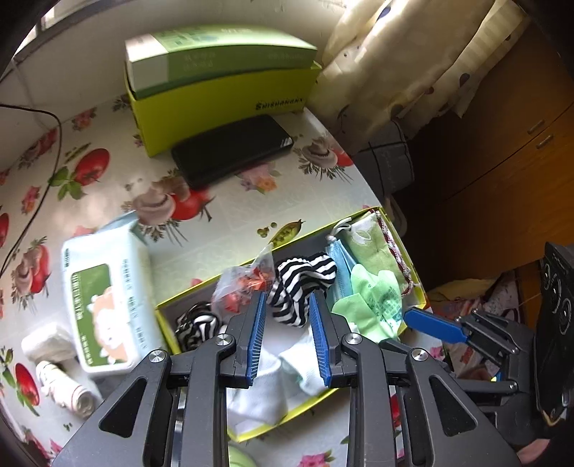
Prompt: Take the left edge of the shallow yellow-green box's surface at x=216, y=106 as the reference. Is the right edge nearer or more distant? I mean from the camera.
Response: More distant.

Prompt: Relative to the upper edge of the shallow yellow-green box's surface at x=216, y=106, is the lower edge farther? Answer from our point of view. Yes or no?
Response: Yes.

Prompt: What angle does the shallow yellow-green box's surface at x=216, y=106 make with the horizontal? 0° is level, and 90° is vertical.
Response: 90°.

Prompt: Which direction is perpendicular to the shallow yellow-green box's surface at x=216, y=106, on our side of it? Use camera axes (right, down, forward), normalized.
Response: [0.55, 0.82, -0.14]

